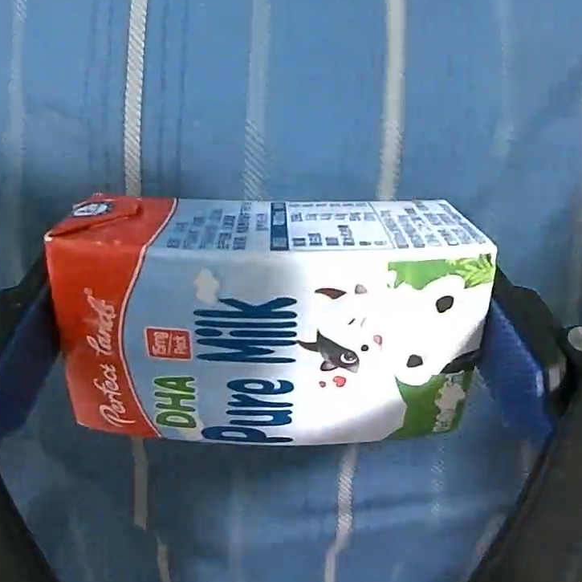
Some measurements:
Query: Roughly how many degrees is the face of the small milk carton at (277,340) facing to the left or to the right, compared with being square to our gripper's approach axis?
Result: Left by 1°.
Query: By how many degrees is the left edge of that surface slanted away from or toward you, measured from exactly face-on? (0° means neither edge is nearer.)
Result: Toward by 2°.
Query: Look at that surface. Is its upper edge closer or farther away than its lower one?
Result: Closer.
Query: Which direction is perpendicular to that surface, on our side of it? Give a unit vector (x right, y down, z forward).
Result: x=0.06, y=0.45, z=-0.89
